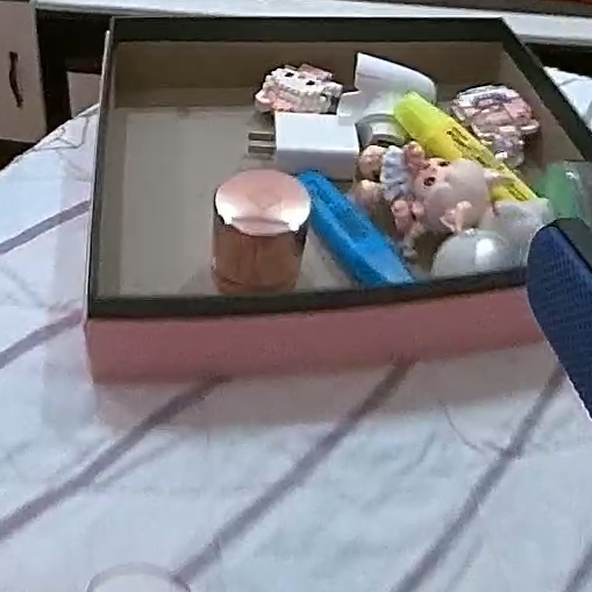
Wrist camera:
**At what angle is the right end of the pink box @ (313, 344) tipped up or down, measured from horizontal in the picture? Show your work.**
Ends: right (537, 313); left (86, 352)
Result: 5 degrees up

